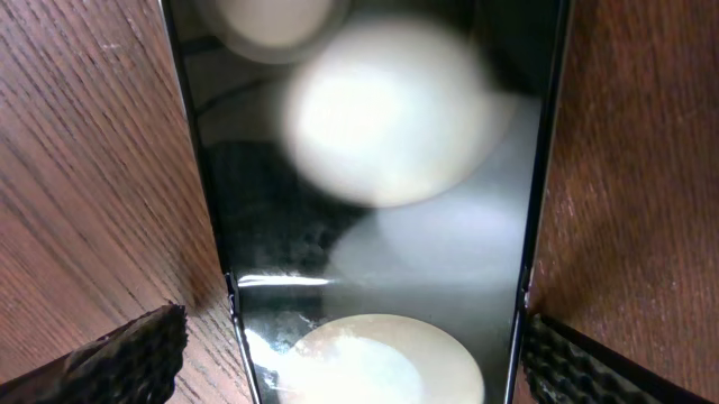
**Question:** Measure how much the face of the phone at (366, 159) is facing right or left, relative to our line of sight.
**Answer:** Left by 2°.

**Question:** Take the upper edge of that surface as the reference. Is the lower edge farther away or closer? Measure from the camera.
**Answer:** Farther away.

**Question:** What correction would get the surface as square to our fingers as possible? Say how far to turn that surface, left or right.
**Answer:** Turn it right by 3°.

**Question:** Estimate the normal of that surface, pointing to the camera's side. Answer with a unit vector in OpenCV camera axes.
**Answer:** x=-0.05, y=0.39, z=-0.92

